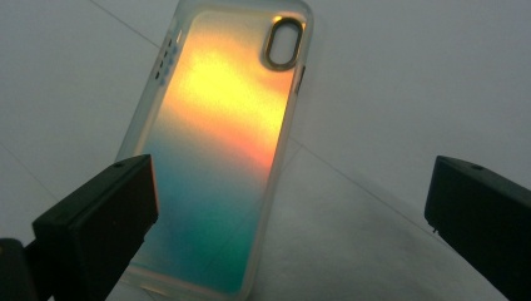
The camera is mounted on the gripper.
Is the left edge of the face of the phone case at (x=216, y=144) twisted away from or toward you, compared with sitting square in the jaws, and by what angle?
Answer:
5° away from me
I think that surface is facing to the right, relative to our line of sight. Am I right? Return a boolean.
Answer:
false
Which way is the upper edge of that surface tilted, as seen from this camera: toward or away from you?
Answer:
away from me
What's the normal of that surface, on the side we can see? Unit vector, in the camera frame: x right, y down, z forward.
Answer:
[-0.09, -0.27, -0.96]
